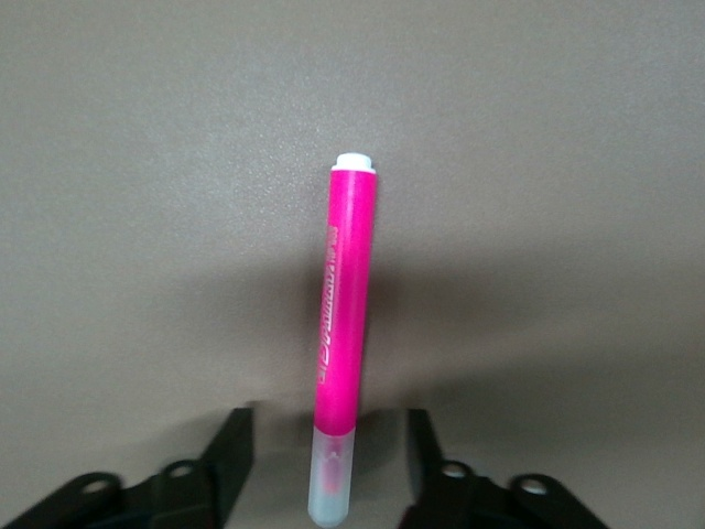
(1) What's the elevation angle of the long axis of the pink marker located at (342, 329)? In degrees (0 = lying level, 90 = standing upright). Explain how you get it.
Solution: Ends: lower (324, 526); upper (359, 153)
Axis, upper to lower (right, down, forward): [-0.09, 0.98, 0.16]
Up: [0.00, 0.11, -0.99]
Result: 3 degrees
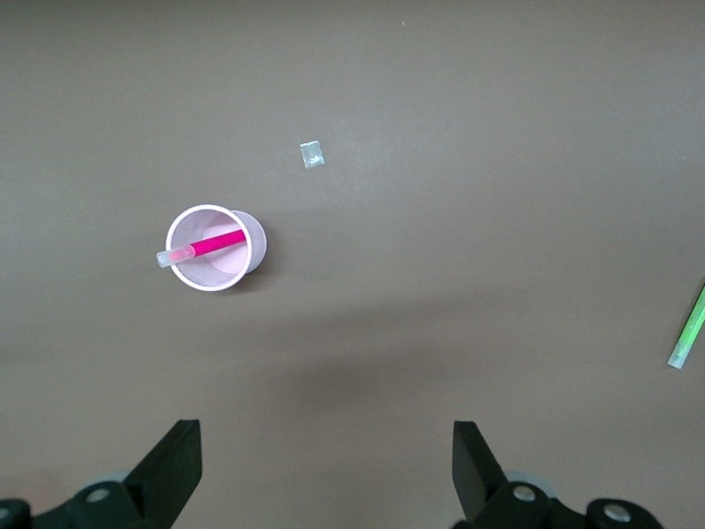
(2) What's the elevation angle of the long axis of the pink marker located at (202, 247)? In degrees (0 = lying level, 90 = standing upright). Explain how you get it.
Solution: Ends: left (158, 261); right (244, 234)
Axis, right to left (right, down, forward): [-0.59, 0.29, -0.75]
Up: [-0.01, 0.12, -0.99]
Result: 51 degrees
